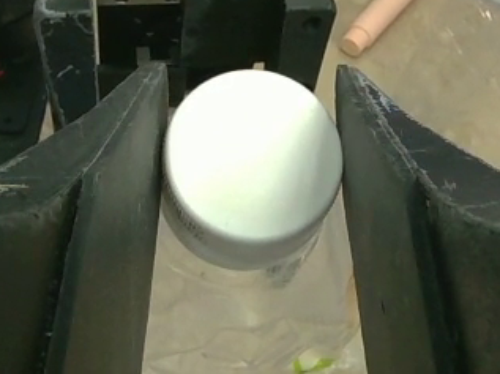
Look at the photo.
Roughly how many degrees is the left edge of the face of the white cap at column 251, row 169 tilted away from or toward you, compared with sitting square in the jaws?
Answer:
8 degrees toward
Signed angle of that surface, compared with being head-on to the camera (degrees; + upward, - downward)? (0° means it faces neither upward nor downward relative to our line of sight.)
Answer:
23
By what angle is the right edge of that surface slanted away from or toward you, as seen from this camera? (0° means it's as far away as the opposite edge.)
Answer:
8 degrees away
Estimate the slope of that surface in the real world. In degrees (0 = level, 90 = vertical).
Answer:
6 degrees
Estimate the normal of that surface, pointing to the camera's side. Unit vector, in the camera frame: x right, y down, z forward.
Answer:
[0.12, -0.36, -0.92]
